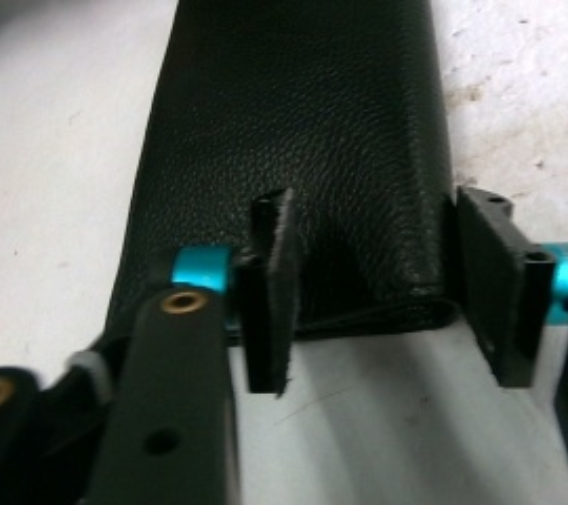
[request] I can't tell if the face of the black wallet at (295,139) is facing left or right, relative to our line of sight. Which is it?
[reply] Left
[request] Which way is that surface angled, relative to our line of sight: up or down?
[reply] Up
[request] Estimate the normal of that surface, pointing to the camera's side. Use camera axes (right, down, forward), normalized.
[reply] [-0.41, -0.42, -0.81]
